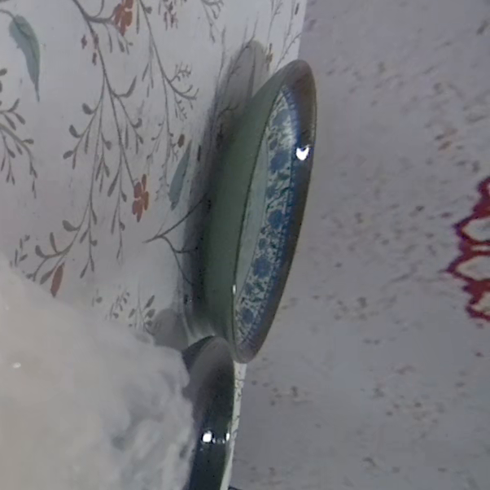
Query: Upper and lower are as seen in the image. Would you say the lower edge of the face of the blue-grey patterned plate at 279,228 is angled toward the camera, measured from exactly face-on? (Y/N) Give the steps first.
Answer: Normal (right, down, forward): [0.96, 0.17, -0.21]
Result: N
